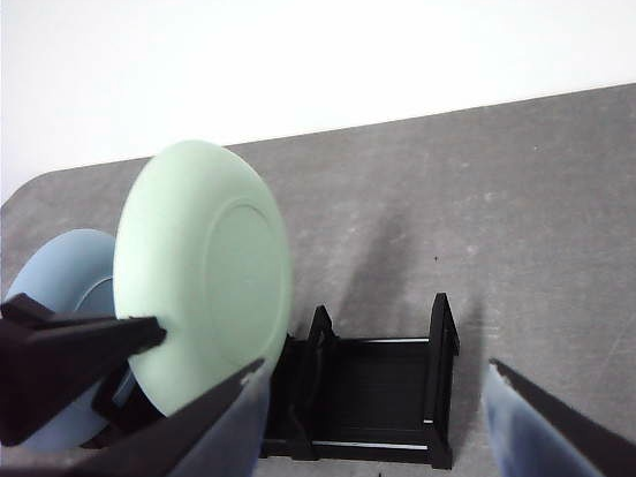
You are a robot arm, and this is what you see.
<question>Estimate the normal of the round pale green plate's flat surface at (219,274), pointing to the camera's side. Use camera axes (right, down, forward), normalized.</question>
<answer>[0.90, -0.02, -0.44]</answer>
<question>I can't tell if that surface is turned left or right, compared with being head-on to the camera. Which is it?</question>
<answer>right</answer>
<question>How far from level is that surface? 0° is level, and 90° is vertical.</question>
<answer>90°</answer>
